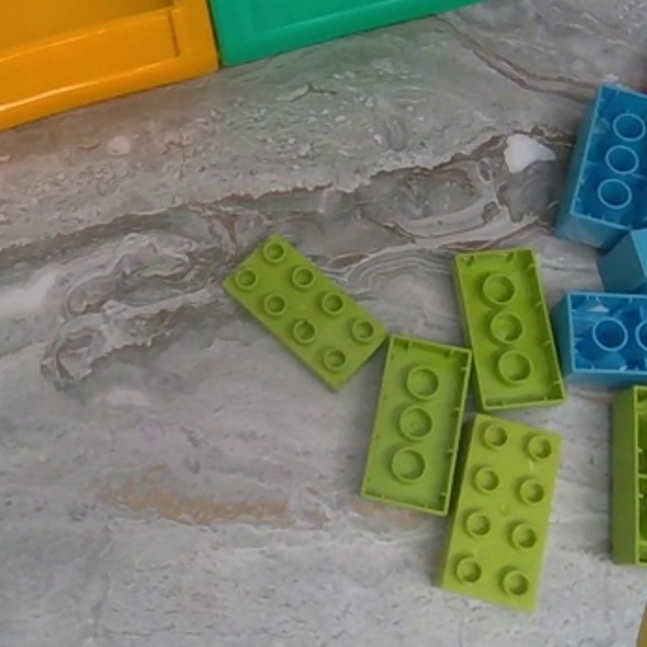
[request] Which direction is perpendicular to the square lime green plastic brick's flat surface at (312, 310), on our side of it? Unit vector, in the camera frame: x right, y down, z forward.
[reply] (0.02, -0.32, -0.95)
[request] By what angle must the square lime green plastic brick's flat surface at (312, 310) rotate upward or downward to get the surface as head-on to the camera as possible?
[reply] Turn it downward by 20°
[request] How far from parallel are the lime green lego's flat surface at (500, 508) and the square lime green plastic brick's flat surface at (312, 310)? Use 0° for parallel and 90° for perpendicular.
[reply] 1°
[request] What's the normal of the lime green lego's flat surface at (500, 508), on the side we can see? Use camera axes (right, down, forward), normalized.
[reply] (0.04, -0.33, -0.94)
